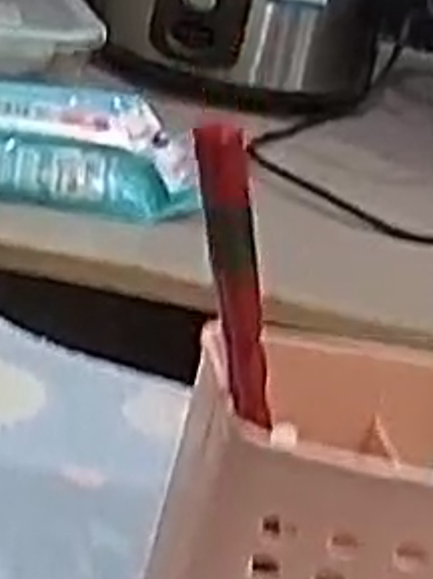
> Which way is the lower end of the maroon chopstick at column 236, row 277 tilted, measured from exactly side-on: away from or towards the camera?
Away.
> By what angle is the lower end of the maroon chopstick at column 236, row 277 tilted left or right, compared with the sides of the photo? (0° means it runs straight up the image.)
7° right.
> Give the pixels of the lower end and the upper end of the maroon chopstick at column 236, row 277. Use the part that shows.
column 253, row 433 and column 216, row 121
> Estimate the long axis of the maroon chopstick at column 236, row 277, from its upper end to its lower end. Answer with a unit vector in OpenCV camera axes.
[0.10, 0.85, 0.52]
